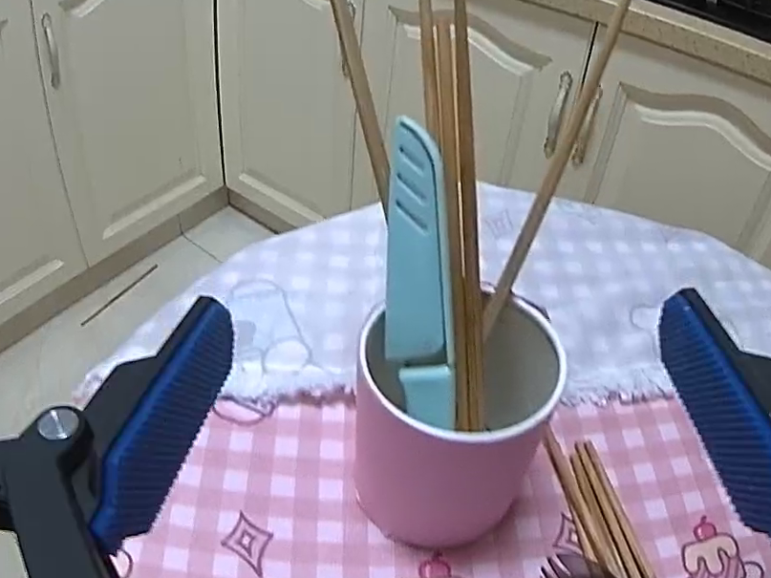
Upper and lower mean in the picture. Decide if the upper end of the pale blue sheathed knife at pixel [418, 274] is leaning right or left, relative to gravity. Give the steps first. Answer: Ends: upper [413, 115]; lower [423, 432]
Axis, lower to upper (right, down, forward): [-0.04, -0.96, -0.29]
Up: [0.06, -0.70, -0.71]
Result: Left
